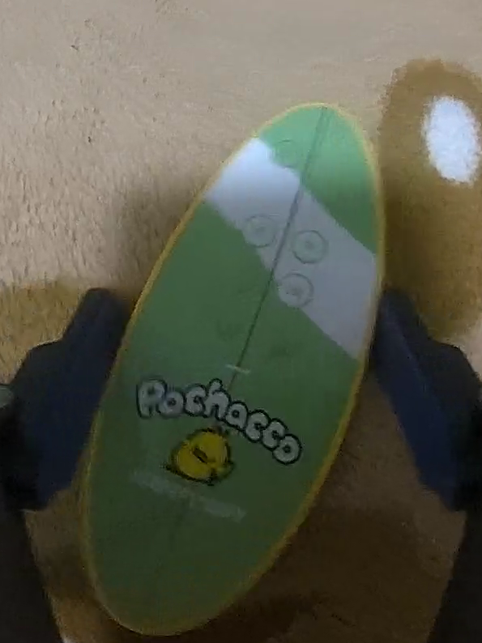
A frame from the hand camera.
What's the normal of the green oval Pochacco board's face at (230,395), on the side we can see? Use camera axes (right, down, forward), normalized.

x=-0.07, y=-0.21, z=-0.97

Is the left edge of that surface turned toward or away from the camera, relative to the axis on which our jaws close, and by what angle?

away by 4 degrees

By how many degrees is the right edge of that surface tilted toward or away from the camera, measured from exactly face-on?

toward by 5 degrees

